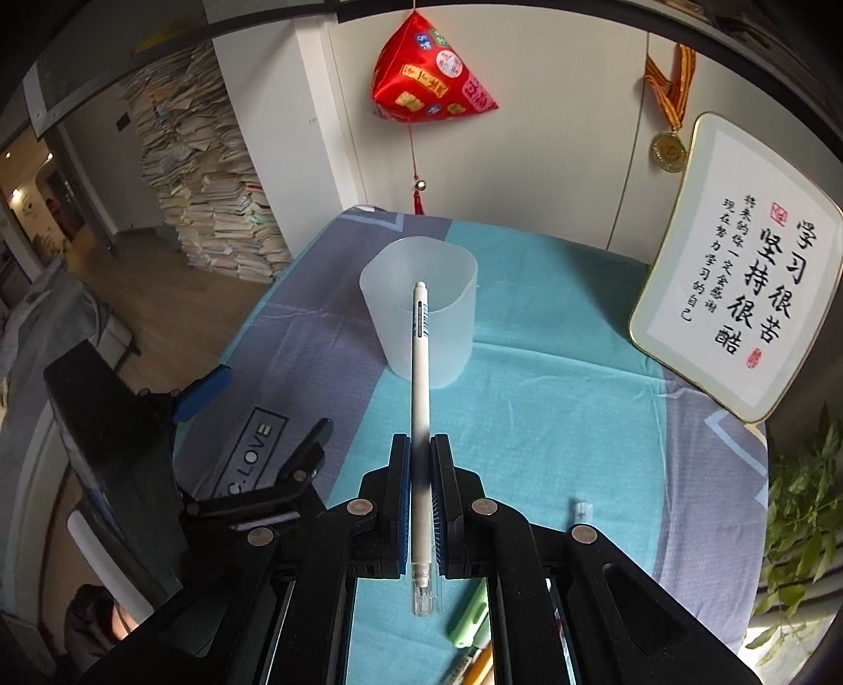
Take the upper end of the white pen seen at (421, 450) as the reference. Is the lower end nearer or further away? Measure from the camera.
nearer
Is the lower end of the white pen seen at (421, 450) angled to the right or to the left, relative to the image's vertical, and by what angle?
to the right by 1°
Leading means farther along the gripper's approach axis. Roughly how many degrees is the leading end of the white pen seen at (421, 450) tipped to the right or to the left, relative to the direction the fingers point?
to the left by 1°
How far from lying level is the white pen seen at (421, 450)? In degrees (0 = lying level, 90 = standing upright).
5°
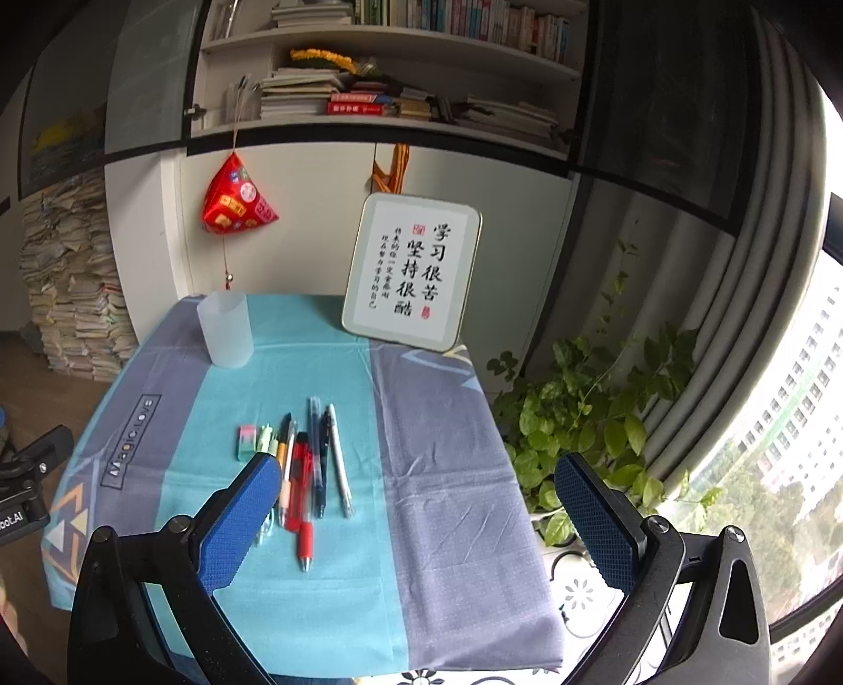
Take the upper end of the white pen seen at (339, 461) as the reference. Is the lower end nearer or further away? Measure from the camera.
nearer
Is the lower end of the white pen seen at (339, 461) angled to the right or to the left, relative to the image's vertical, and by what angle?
to the right by 10°
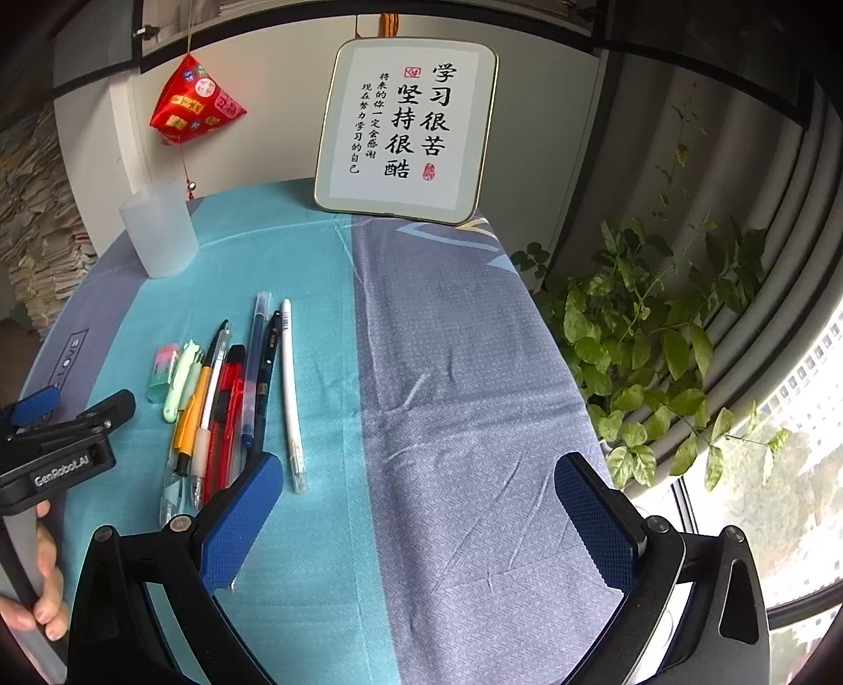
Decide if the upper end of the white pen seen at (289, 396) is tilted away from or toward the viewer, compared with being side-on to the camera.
away from the viewer
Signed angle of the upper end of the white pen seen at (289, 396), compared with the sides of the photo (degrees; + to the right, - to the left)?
-5
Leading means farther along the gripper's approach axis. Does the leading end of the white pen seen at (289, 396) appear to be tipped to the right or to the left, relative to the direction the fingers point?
to the left
